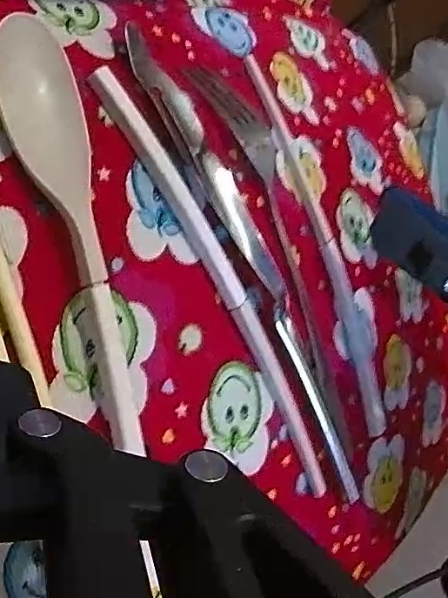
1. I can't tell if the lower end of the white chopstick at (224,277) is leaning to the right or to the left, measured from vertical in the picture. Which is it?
Right
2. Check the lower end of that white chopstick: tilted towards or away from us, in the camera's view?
Away
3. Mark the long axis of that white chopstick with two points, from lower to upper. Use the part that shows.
(323,494) and (96,70)
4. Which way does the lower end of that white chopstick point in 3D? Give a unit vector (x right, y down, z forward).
(0.48, 0.83, 0.29)
